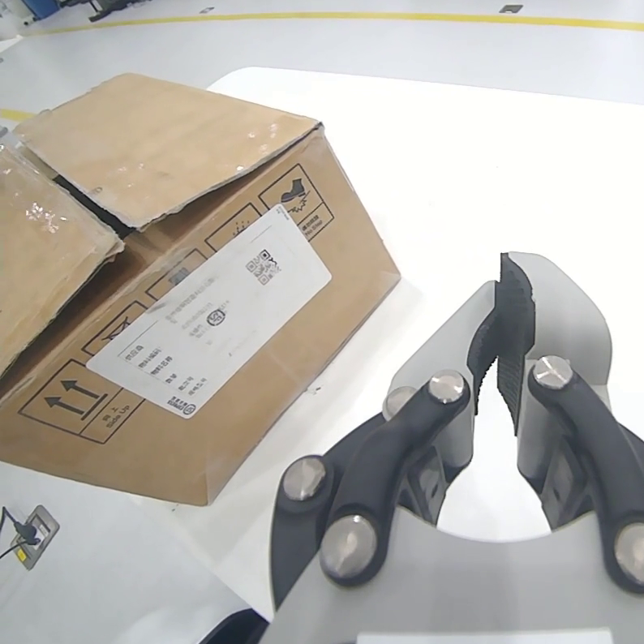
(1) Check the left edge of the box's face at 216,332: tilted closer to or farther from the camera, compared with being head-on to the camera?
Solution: closer
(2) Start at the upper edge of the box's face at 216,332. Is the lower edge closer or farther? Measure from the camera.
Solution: farther
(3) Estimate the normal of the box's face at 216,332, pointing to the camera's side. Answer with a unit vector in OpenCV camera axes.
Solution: [0.60, 0.41, -0.69]
